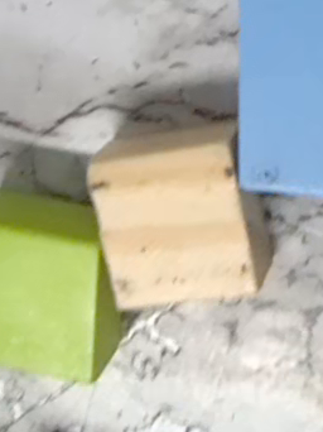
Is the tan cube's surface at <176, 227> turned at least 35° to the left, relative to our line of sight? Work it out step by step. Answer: Normal (right, down, forward): [-0.33, 0.38, -0.87]
Result: No.
